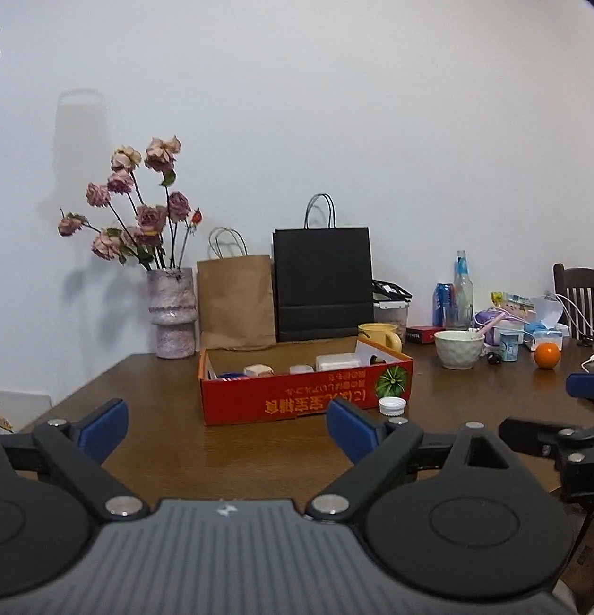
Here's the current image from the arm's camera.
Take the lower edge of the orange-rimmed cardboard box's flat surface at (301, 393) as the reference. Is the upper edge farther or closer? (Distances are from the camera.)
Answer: closer
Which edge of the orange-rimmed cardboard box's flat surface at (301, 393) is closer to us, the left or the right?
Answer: the left edge
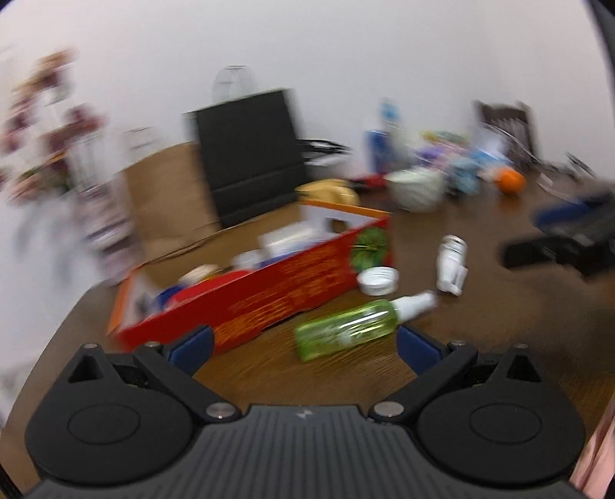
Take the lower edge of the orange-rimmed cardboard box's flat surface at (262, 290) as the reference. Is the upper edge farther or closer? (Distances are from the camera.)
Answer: closer
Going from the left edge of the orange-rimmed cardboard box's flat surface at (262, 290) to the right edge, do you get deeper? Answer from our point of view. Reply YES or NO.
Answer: YES
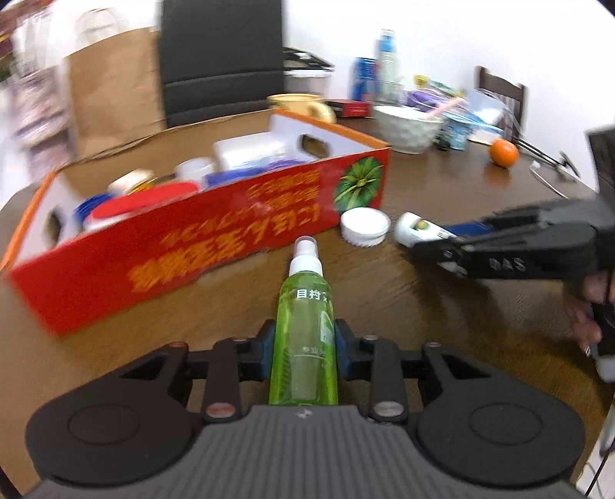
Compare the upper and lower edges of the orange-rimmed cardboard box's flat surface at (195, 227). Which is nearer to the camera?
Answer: the upper edge
